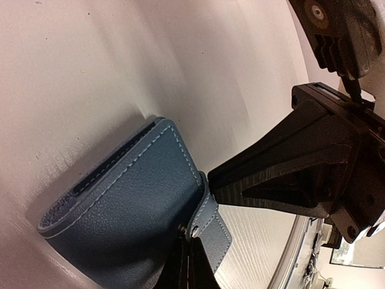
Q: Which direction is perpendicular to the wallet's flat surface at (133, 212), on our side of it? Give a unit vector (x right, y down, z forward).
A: x=0.72, y=0.02, z=-0.70
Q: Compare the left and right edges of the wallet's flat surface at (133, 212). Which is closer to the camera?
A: The left edge.
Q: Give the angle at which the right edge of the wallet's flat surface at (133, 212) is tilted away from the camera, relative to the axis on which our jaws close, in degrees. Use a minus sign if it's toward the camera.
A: 44
